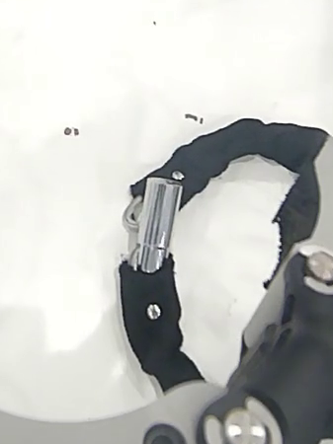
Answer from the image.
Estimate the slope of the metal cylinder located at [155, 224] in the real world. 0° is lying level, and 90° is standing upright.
18 degrees

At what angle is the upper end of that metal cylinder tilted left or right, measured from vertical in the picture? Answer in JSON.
{"direction": "right", "degrees": 12}

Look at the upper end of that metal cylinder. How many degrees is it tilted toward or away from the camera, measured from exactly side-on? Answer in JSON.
{"direction": "toward", "degrees": 4}

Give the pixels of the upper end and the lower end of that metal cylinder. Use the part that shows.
[165, 177] and [145, 272]

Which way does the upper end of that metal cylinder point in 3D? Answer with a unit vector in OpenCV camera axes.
(0.22, -0.97, -0.06)

